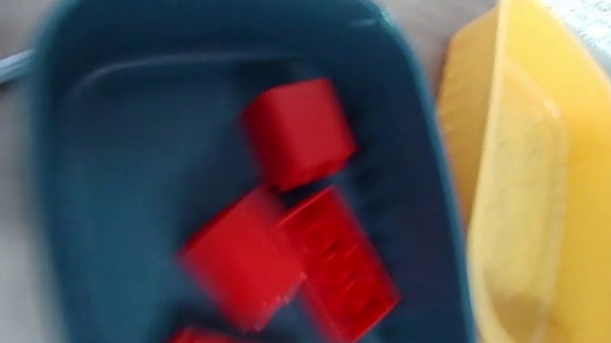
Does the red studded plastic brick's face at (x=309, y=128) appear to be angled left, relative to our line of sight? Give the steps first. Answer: Normal (right, down, forward): [0.46, -0.25, -0.85]
Result: no
